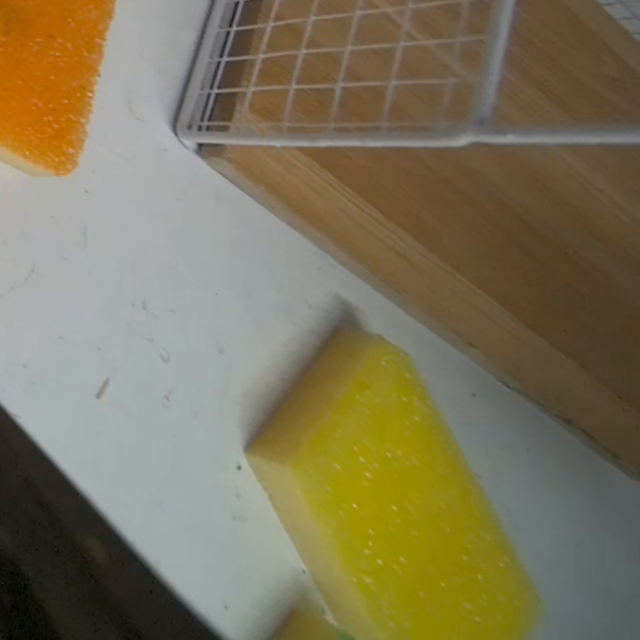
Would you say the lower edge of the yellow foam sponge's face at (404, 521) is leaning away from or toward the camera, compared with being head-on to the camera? Away
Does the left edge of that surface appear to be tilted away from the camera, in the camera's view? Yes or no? No
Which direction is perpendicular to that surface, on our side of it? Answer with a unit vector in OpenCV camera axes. (0.84, 0.13, -0.53)
